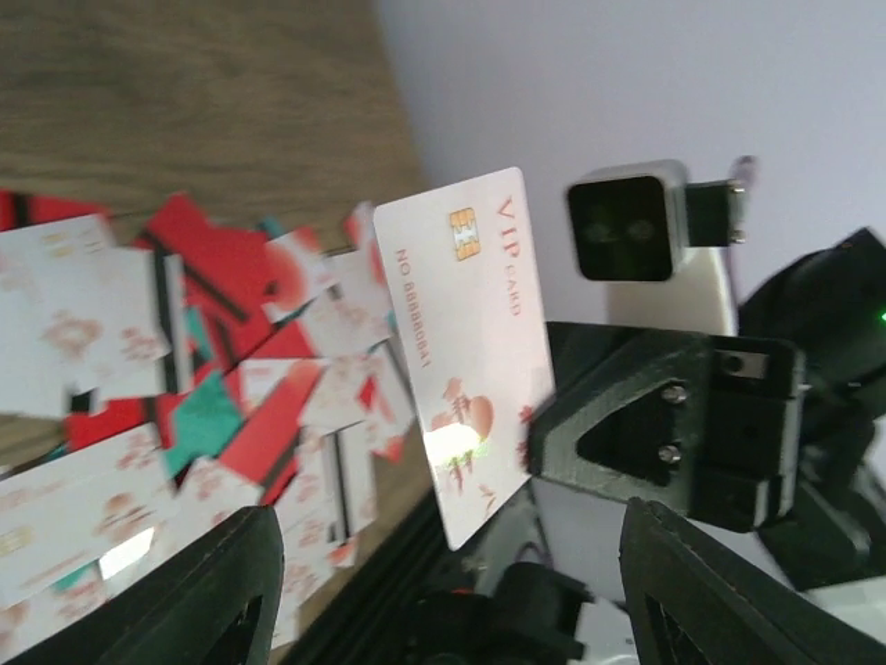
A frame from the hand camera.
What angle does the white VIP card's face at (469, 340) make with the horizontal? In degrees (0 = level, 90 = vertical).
21°
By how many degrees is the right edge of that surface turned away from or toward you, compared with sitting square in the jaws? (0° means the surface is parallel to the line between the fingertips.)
away by 45°
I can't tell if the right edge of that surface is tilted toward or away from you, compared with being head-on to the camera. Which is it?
away
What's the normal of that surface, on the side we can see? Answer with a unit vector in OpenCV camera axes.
[0.70, 0.07, -0.71]
